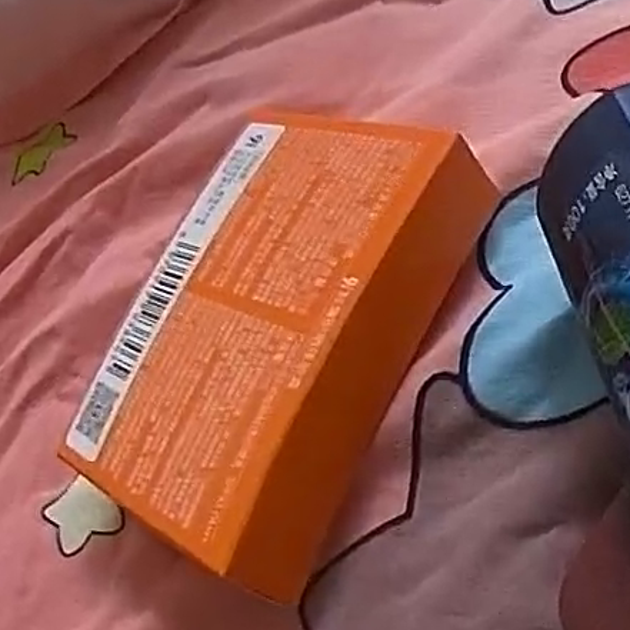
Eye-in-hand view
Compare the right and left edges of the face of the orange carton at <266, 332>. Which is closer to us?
right
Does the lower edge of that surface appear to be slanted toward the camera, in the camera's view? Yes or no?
yes
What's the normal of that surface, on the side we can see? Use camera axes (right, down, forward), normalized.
x=-0.57, y=-0.49, z=-0.66
